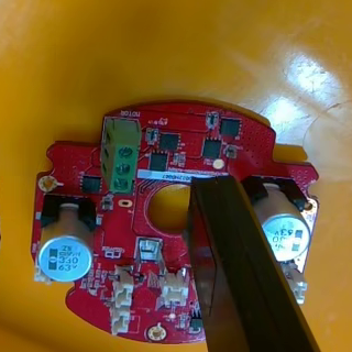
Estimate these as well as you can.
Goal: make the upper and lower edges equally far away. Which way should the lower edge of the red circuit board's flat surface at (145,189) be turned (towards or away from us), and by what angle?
Turn it towards us by 36 degrees.
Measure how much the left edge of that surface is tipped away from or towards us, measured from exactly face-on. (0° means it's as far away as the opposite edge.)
Towards us by 6 degrees.
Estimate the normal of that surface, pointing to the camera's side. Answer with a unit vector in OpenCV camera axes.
[0.15, 0.55, -0.82]
